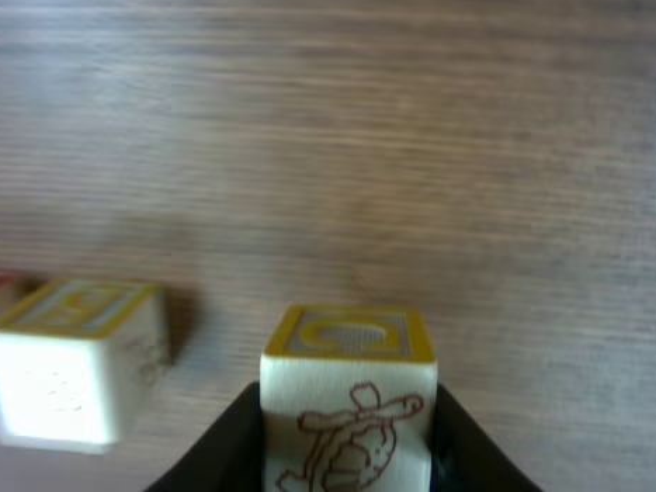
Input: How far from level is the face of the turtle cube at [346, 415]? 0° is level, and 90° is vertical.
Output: 15 deg.
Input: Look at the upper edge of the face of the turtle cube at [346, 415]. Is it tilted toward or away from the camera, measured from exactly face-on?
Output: Toward the camera.
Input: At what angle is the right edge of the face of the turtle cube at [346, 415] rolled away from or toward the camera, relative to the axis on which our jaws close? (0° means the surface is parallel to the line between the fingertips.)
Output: 1 deg away from the camera.
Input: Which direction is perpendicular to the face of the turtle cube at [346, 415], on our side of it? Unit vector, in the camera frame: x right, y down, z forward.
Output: [-0.03, 0.13, -0.99]
